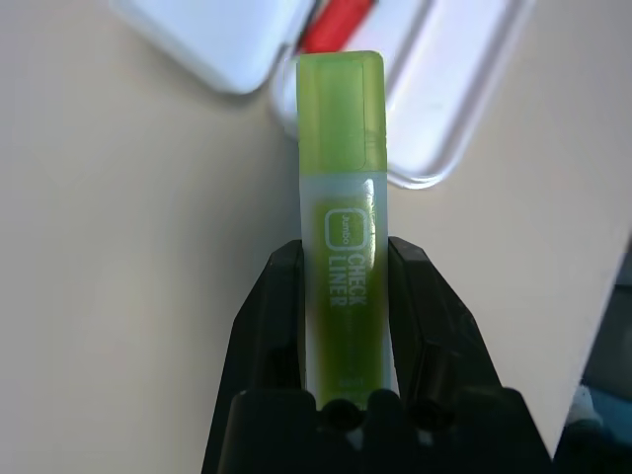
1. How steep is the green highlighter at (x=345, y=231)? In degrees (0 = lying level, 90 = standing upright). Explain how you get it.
Ends: lower (x=350, y=408); upper (x=340, y=53)
Axis, upper to lower (right, down, forward): x=0.03, y=0.99, z=0.10
Up: x=-0.03, y=-0.03, z=-1.00
Result: 8 degrees
